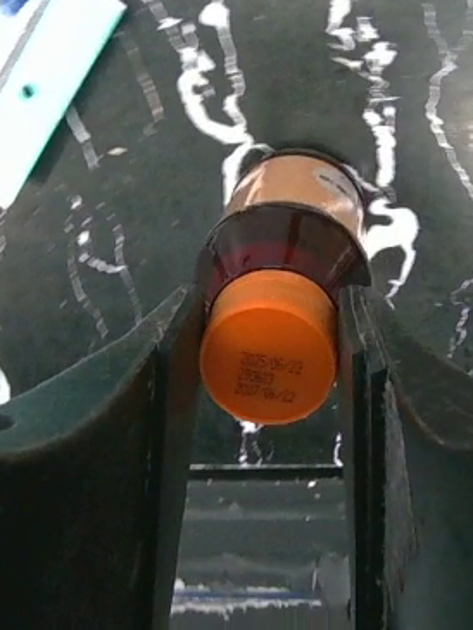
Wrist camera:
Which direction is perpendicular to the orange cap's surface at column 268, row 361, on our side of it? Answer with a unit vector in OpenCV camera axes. x=-0.16, y=0.41, z=-0.90
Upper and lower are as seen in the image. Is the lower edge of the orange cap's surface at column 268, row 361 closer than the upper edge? No
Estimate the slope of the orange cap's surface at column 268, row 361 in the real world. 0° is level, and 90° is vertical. 5 deg
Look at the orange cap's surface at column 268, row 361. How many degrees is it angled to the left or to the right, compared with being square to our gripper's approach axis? Left by 6 deg
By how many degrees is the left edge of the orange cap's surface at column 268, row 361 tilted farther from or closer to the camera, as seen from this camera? Farther by 7 deg
